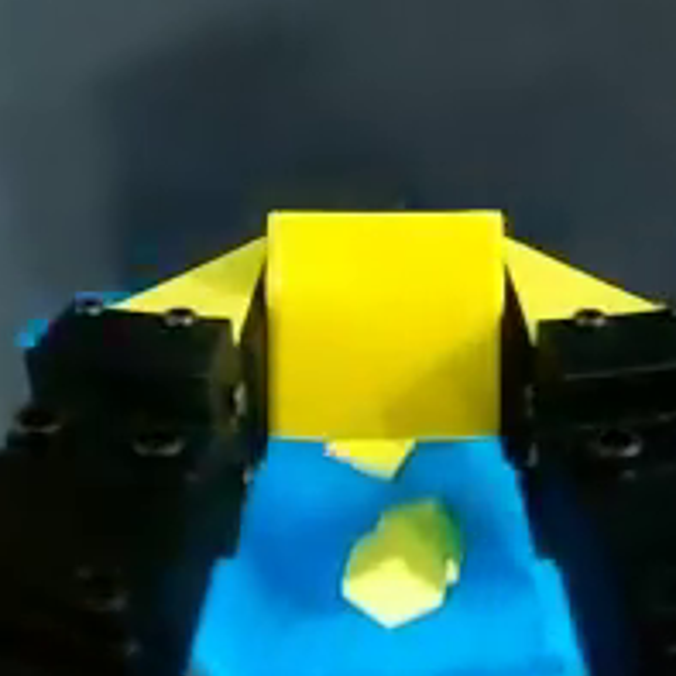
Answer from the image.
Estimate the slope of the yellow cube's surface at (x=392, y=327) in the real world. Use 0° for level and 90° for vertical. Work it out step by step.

Normal (right, down, forward): [-0.08, 0.10, -0.99]
Up: [-0.21, 0.39, -0.90]
Result: 19 degrees.

